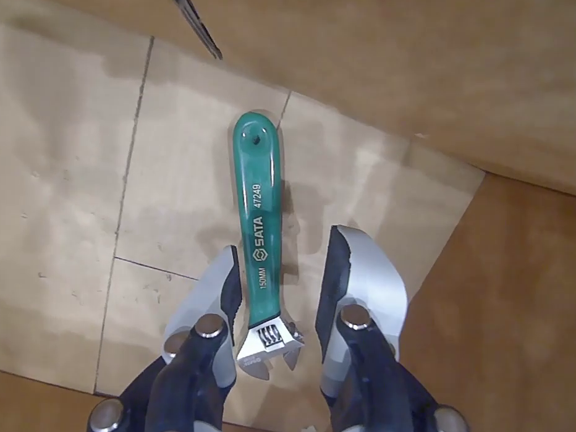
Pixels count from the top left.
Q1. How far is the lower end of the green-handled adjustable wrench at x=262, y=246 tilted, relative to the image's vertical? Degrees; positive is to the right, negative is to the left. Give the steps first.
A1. Ends: lower x=272, y=378; upper x=252, y=112
Result: 4

